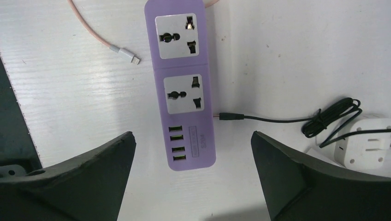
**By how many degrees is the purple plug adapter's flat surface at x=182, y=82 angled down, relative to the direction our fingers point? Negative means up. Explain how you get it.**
Normal (right, down, forward): [0.10, 0.27, -0.96]
Fingers: [0.00, -0.77, 0.64]
Result: -34

